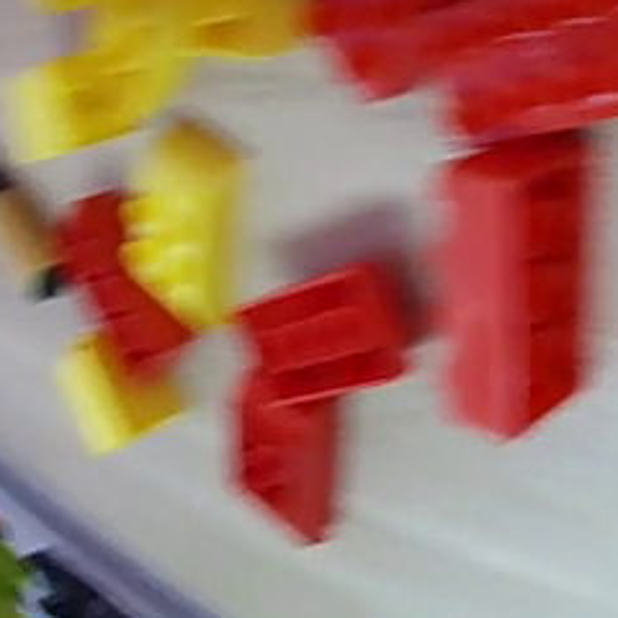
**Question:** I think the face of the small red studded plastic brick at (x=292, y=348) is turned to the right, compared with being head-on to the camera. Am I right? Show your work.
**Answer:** Normal (right, down, forward): x=-0.71, y=0.37, z=-0.60
Result: No

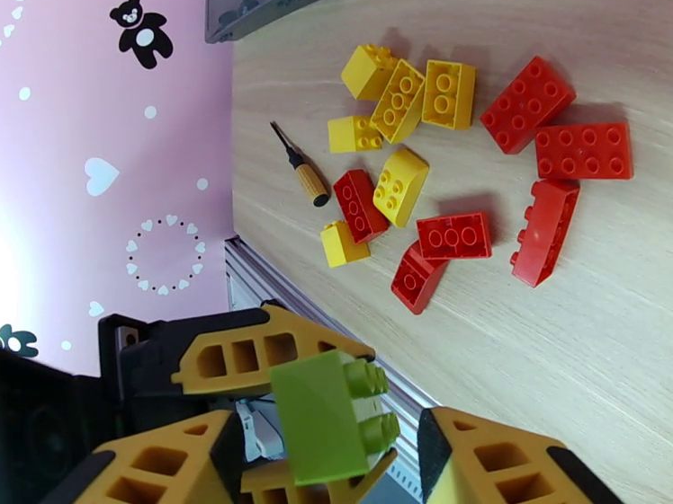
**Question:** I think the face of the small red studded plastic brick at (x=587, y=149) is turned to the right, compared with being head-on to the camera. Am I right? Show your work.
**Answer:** Normal (right, down, forward): x=-0.81, y=0.17, z=-0.57
Result: No

